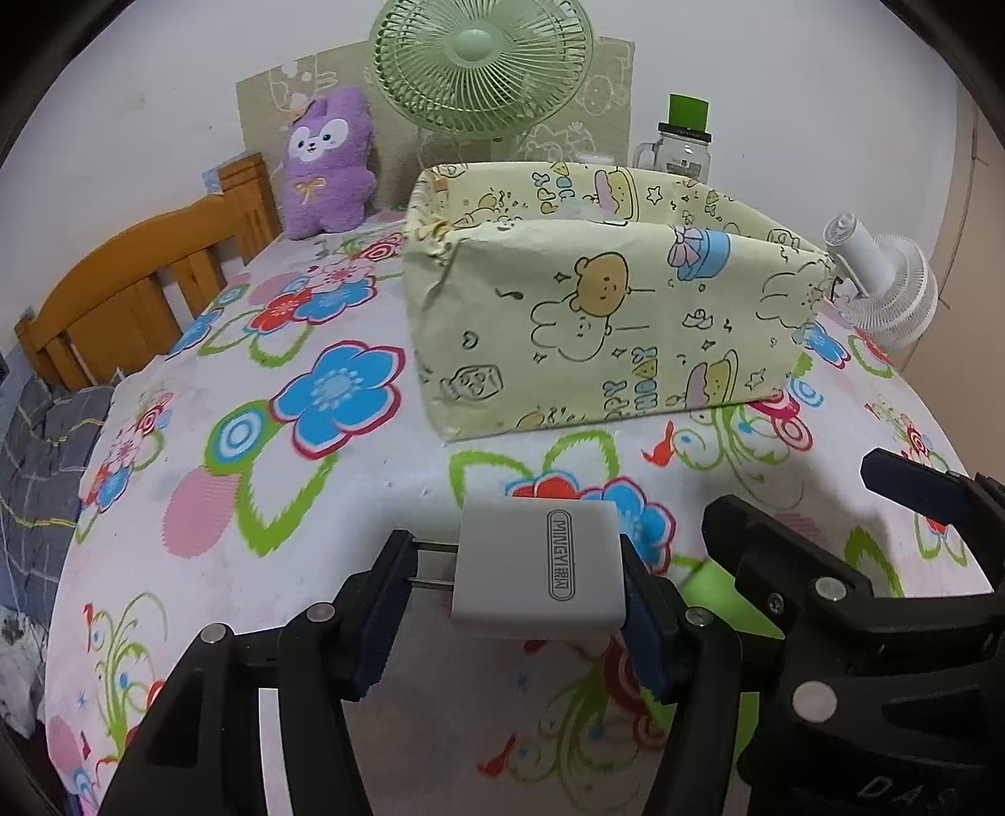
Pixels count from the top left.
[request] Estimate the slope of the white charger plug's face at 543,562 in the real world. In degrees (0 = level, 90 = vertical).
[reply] 3 degrees.
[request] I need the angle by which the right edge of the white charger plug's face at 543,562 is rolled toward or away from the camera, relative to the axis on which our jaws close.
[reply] 0 degrees.
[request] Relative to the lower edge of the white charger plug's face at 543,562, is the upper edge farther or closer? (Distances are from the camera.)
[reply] Farther.
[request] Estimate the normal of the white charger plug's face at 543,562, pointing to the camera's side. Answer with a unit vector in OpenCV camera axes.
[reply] [0.01, -0.68, -0.74]
